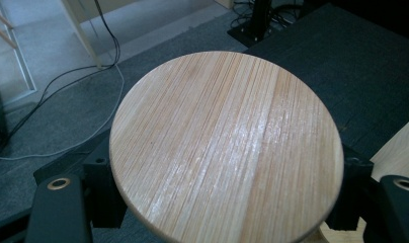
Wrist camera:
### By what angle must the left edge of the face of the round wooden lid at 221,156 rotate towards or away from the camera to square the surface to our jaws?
0°.

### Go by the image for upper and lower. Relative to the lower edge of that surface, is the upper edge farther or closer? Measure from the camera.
Farther.

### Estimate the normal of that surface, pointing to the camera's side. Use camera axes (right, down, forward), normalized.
x=0.04, y=-0.56, z=-0.83

